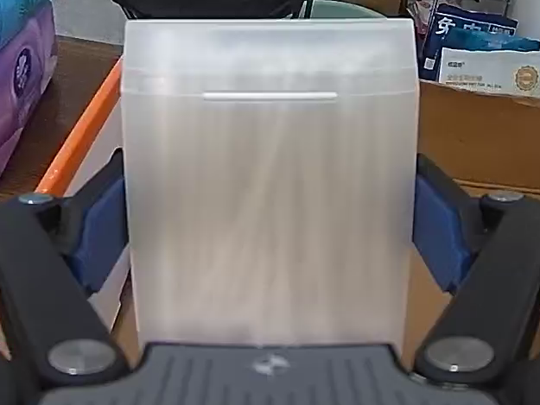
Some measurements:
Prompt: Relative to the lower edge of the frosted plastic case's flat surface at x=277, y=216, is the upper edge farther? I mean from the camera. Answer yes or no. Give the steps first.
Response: Normal (right, down, forward): (0.05, 0.19, -0.98)
Result: No

